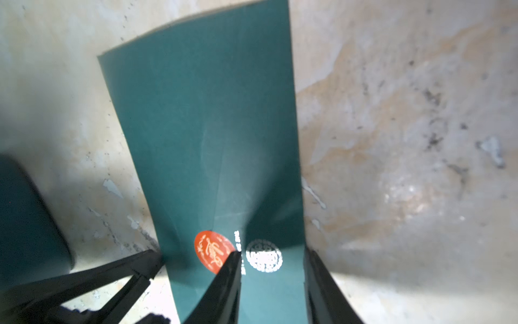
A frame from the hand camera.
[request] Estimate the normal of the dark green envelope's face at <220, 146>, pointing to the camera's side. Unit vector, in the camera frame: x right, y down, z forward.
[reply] x=-0.35, y=0.30, z=-0.89
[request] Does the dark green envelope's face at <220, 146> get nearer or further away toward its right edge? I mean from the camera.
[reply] nearer
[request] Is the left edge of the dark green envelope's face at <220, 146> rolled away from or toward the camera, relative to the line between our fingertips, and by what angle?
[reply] 18° away
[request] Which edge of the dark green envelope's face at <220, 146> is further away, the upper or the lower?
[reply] lower
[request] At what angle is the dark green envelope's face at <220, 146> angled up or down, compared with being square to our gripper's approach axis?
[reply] 9° up
